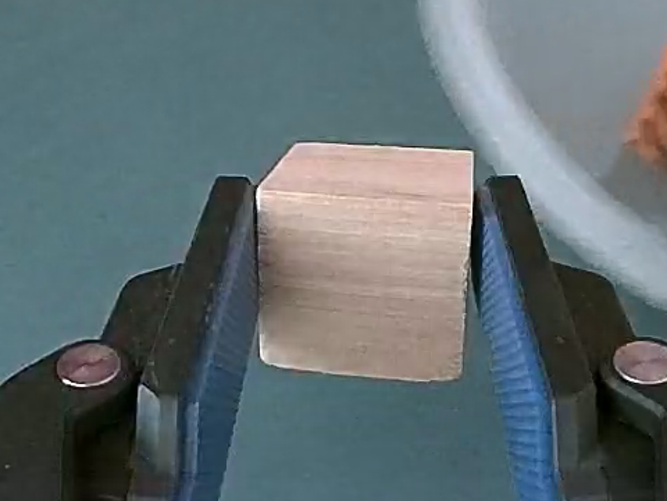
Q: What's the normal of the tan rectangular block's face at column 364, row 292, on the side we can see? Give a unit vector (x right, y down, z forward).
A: (-0.22, 0.56, -0.80)
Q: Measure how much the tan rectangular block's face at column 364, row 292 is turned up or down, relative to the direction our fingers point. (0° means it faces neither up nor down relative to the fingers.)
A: 2° down.
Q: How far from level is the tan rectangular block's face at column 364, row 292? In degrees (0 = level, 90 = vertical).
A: 64°.
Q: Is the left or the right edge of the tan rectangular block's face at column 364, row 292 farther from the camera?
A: Left.
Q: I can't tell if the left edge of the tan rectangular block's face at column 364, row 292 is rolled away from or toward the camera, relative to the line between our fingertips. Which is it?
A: Away.
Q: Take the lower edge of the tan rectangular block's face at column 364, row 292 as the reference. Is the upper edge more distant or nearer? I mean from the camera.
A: Nearer.
